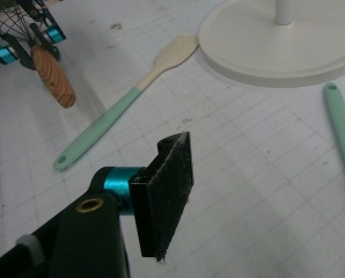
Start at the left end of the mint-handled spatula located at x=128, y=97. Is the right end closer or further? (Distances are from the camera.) Further.
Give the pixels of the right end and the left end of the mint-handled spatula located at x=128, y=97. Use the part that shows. x=192, y=34 and x=56, y=169
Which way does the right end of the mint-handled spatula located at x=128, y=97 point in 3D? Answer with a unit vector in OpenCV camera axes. [0.54, -0.74, 0.40]
